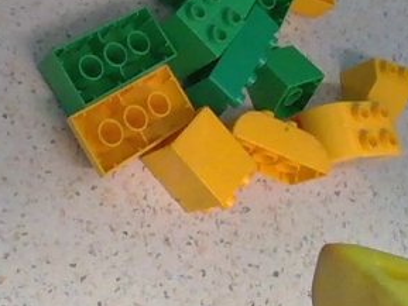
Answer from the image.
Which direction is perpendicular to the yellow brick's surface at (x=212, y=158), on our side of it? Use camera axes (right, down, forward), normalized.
(0.55, -0.21, -0.81)
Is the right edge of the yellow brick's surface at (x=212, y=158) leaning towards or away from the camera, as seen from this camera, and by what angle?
away from the camera by 35°
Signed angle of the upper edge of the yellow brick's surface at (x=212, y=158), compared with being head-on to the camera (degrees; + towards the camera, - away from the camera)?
-14
